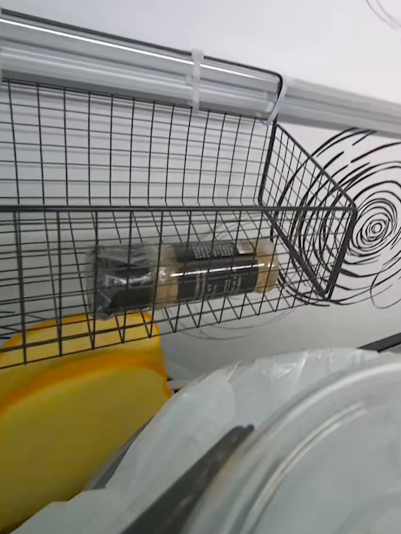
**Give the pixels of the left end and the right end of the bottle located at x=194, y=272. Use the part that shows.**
x=89, y=283 and x=278, y=264

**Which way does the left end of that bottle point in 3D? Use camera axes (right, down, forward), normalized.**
(-0.96, 0.07, -0.29)

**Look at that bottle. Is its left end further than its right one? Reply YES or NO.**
NO

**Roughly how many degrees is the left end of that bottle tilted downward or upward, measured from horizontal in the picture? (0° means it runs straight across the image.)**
6 degrees down

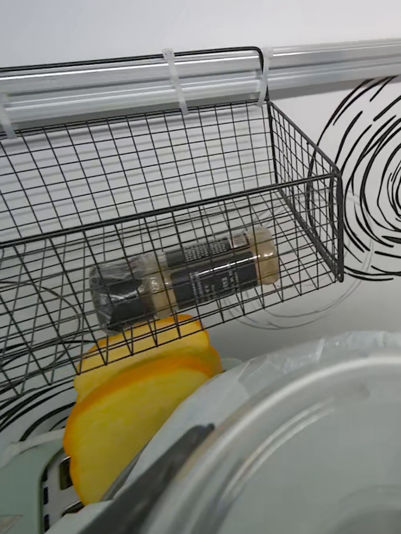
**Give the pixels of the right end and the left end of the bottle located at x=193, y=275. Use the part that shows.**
x=276, y=252 and x=92, y=302

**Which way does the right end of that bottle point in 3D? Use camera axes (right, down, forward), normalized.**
(0.97, -0.24, 0.05)

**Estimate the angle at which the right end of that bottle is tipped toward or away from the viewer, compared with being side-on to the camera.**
2 degrees away

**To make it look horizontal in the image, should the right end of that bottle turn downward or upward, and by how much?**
turn it 15 degrees down

